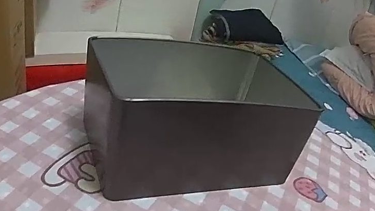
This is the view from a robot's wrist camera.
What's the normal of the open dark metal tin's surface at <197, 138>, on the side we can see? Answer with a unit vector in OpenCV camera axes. x=0.37, y=0.52, z=-0.77
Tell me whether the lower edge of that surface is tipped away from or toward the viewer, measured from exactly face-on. Away
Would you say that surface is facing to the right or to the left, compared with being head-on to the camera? Right
